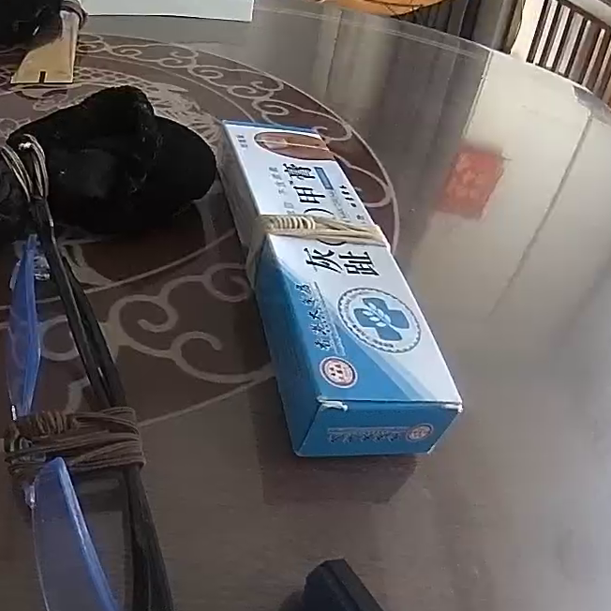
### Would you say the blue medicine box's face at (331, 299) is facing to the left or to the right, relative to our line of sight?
Right

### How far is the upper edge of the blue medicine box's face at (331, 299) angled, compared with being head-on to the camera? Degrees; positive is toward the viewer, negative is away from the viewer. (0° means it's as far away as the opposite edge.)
-51

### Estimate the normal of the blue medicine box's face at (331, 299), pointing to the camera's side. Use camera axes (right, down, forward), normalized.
x=0.27, y=-0.73, z=-0.63

